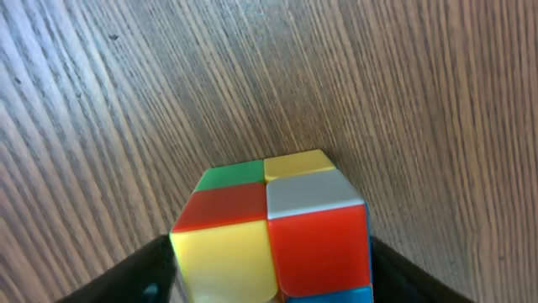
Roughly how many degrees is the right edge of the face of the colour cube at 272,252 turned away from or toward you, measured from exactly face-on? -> Away by 1°.
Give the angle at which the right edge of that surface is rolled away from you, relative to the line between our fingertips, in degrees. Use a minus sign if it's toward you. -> 0
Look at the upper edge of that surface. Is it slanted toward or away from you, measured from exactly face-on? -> Toward.
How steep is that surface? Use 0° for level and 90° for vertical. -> 2°.
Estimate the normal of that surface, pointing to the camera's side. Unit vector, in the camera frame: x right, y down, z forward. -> [0.00, 0.24, -0.97]
